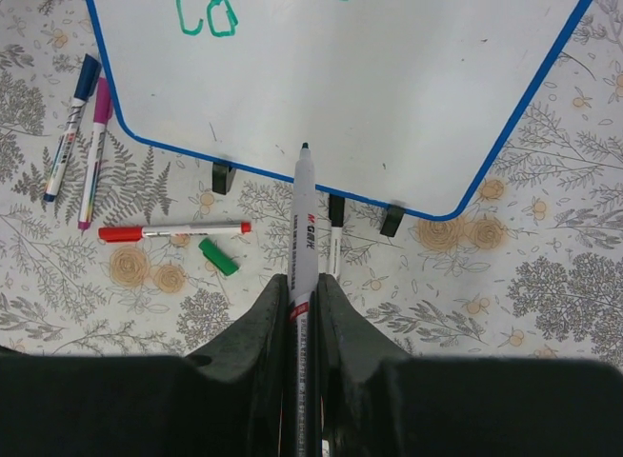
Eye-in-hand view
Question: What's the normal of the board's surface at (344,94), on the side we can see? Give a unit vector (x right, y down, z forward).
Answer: [-0.23, 0.73, -0.65]

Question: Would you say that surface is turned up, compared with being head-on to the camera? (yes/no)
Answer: no

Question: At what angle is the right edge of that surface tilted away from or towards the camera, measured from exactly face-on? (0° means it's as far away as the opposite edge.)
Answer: 11 deg towards the camera

